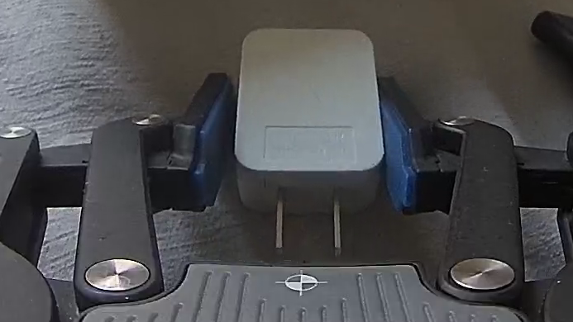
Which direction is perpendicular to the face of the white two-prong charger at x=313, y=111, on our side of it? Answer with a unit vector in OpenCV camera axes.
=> x=0.00, y=-0.51, z=-0.86
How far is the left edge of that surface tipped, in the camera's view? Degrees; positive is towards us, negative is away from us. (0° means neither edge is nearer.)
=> 2
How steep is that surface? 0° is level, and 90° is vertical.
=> 11°
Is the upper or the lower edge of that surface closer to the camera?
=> the lower edge
